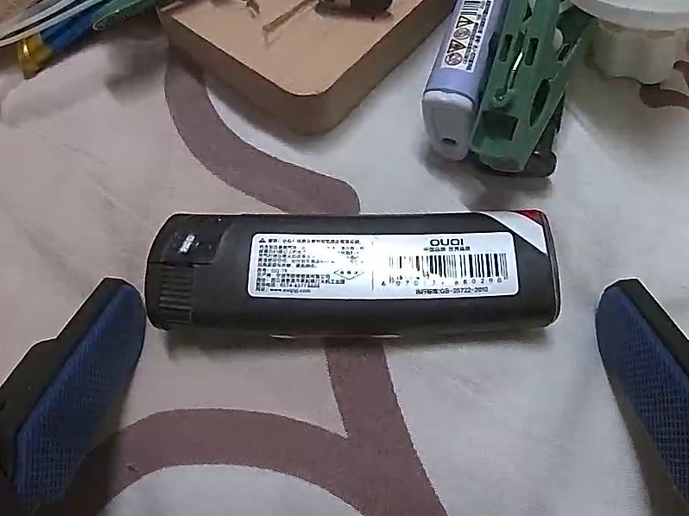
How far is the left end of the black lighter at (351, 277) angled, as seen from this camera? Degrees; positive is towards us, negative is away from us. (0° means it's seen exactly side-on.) -3
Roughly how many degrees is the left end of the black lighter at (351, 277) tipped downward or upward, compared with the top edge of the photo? 1° down
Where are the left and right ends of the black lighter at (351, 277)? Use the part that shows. (143, 272) and (560, 267)
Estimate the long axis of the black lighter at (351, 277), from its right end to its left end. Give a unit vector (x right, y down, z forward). [-1.00, 0.01, 0.05]
